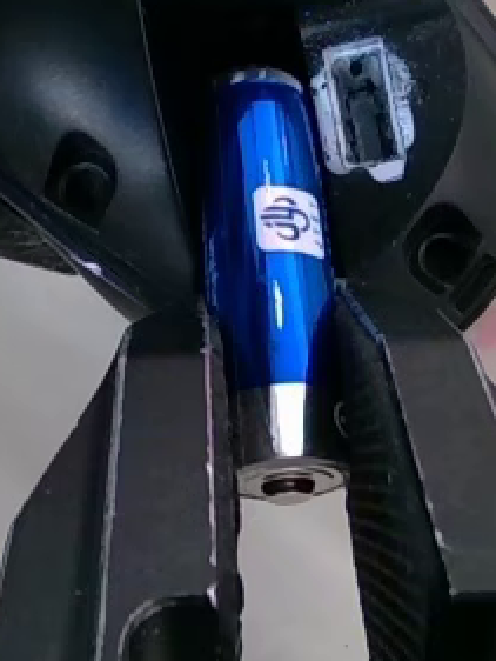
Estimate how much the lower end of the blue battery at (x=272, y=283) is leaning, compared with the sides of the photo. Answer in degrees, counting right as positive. 3
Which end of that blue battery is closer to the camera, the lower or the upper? Lower
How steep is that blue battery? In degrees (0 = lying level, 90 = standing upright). 13°
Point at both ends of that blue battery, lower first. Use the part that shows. (x=285, y=502) and (x=259, y=67)
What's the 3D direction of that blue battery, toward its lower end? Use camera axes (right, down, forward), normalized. x=0.04, y=0.93, z=-0.37
